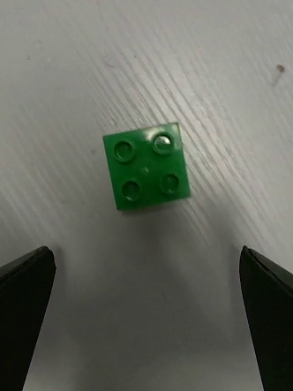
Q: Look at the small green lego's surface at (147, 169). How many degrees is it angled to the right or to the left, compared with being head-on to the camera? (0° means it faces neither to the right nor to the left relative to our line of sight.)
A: 1° right.
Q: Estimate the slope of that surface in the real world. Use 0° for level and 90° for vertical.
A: 3°.
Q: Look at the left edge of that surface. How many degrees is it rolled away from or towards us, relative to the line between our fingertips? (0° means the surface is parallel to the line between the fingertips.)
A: 4° towards.
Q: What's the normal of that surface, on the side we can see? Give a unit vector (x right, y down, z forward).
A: (0.02, 0.03, -1.00)
